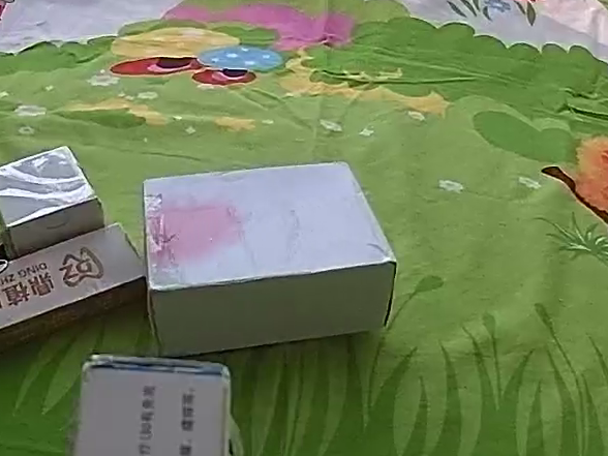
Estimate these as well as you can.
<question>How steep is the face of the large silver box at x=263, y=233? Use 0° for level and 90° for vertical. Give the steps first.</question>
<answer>Normal (right, down, forward): (0.04, -0.76, -0.65)
Up: (0.09, -0.76, -0.65)
Result: 3°</answer>
